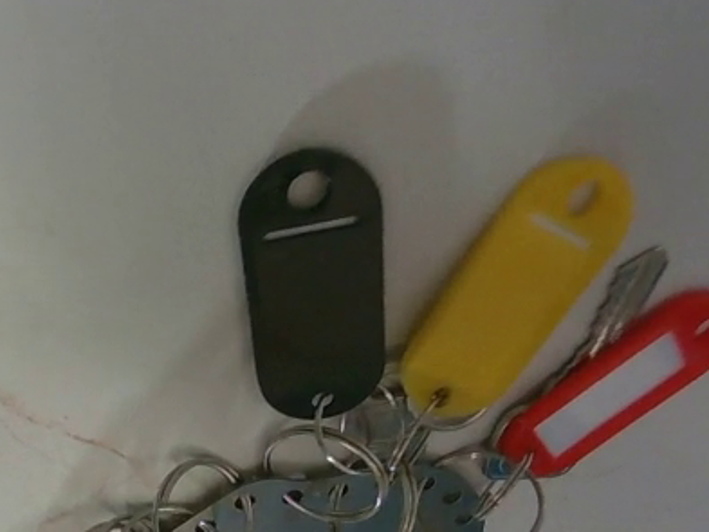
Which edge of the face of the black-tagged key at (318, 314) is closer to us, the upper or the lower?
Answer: upper
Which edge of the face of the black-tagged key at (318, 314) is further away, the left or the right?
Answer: right
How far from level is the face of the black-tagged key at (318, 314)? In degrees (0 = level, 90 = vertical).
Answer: 4 deg
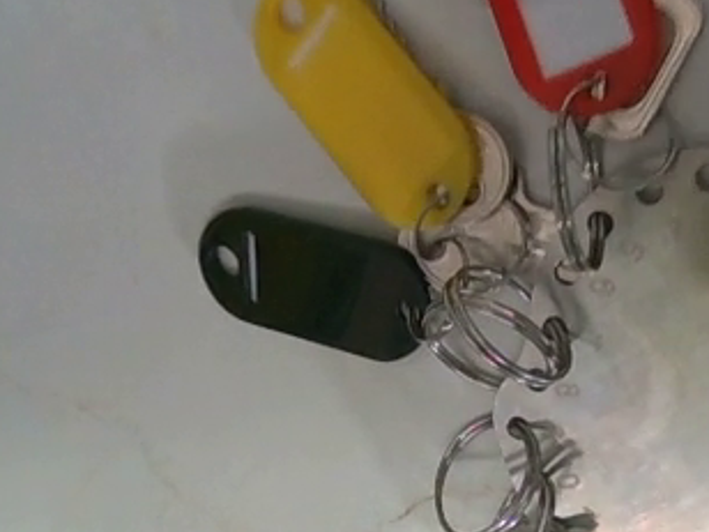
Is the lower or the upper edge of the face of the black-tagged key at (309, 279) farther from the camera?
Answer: lower
